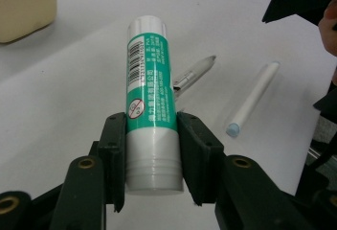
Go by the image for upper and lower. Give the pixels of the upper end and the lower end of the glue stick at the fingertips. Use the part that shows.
column 146, row 15 and column 156, row 194

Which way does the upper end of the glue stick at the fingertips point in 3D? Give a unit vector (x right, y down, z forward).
[-0.08, -0.91, 0.41]

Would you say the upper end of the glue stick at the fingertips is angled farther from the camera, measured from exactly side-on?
Yes

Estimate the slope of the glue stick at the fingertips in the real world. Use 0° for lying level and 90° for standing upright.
5°

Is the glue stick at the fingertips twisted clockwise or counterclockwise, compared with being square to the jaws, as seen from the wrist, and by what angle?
Counterclockwise by 1°

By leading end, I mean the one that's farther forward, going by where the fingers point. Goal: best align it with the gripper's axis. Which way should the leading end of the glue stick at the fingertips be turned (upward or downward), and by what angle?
Turn it downward by 48°

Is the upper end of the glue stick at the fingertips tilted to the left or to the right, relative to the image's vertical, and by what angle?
To the left by 3°

